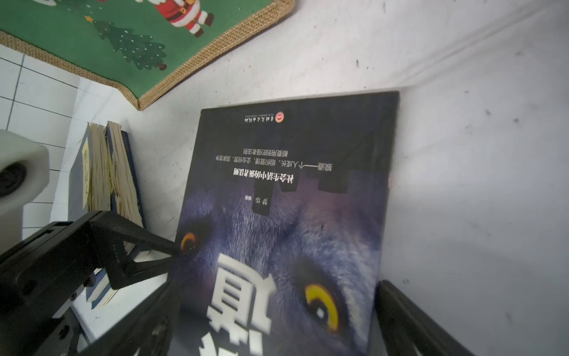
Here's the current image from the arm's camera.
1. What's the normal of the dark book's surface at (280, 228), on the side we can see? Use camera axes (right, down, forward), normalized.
x=-0.49, y=-0.19, z=-0.85
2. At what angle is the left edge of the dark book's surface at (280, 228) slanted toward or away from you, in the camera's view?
Away from me by 30°
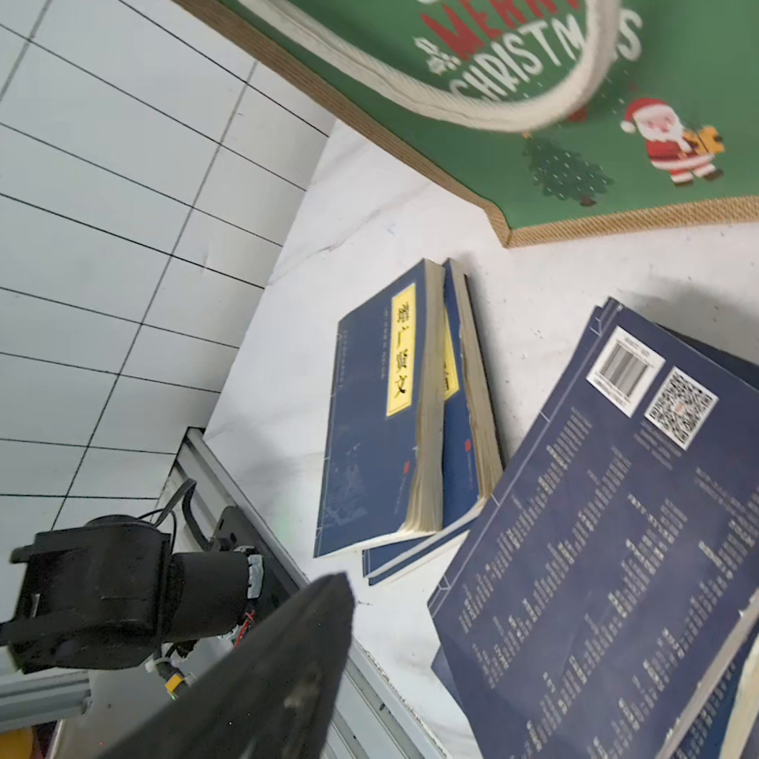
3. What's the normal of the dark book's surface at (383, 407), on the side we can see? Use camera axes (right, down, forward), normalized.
x=-0.86, y=-0.23, z=-0.47
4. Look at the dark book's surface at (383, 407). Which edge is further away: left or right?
The left edge
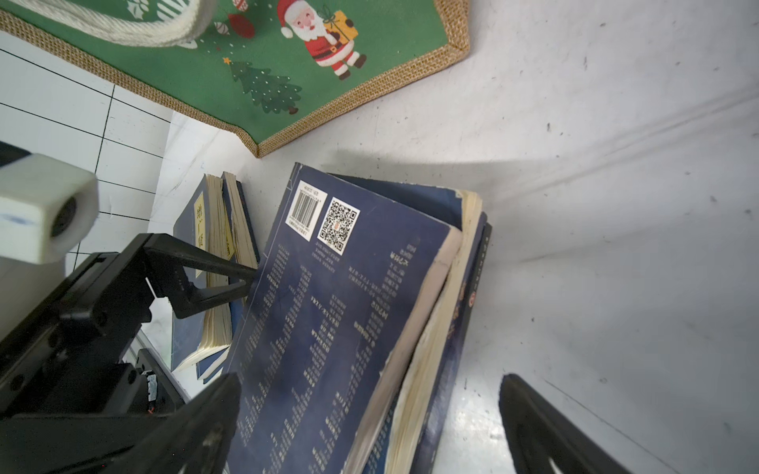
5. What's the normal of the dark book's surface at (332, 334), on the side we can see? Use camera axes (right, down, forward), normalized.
x=-0.62, y=-0.17, z=-0.76
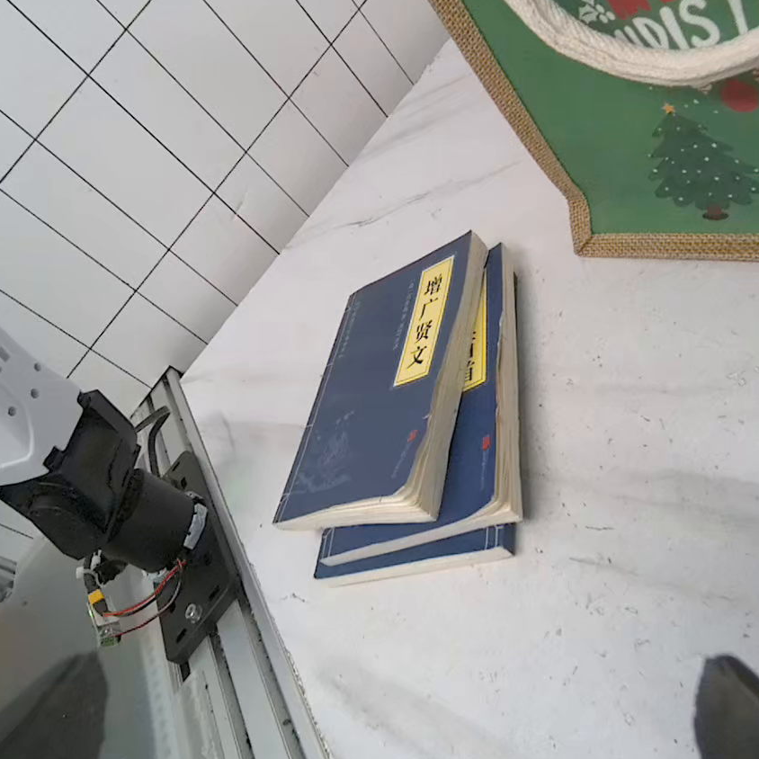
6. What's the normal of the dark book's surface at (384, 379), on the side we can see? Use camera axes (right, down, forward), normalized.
x=-0.69, y=-0.52, z=-0.50
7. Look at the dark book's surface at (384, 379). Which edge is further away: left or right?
The left edge
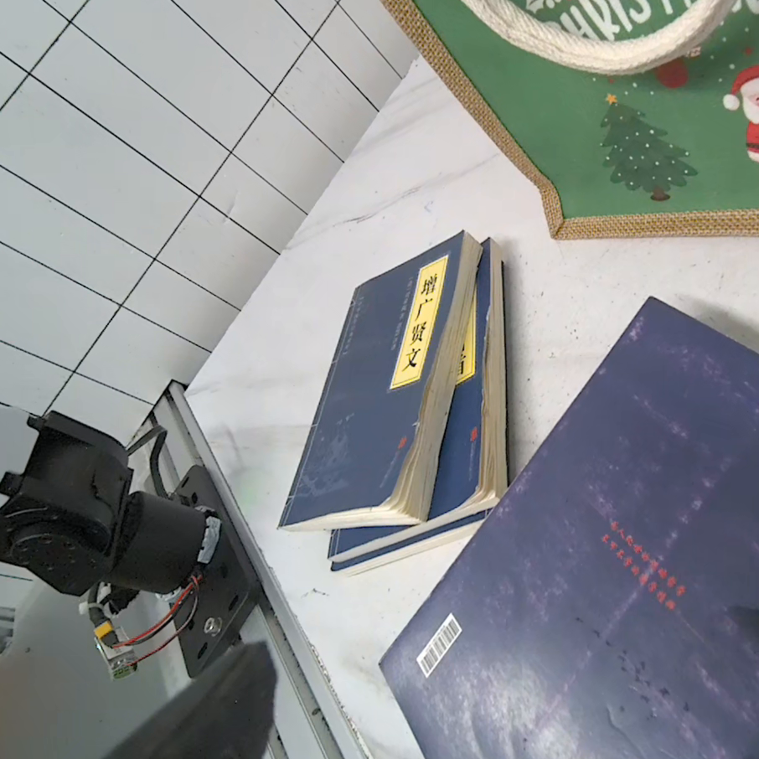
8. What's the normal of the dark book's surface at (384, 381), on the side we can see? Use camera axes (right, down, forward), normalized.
x=-0.77, y=-0.44, z=-0.47
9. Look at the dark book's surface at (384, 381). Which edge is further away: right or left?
The left edge
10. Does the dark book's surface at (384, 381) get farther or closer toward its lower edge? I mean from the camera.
Closer
